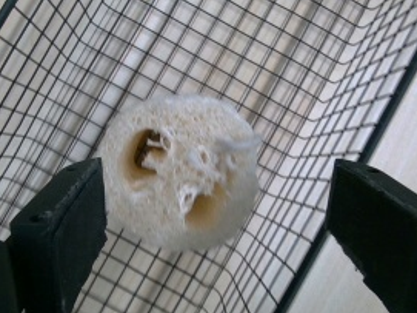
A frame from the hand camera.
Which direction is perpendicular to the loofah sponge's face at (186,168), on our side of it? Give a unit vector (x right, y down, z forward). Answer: [-0.07, 0.17, -0.98]
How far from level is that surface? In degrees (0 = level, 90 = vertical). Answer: 14 deg
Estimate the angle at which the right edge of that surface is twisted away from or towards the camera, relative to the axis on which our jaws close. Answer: Towards by 7 deg
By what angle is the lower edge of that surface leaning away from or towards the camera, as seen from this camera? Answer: Away by 12 deg
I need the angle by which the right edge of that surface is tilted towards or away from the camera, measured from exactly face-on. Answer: Towards by 8 deg
